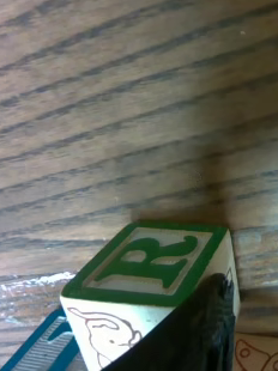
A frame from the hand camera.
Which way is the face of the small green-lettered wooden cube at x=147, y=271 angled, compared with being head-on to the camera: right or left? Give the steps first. Normal (right, down, forward): (-0.23, -0.84, -0.49)
Result: left
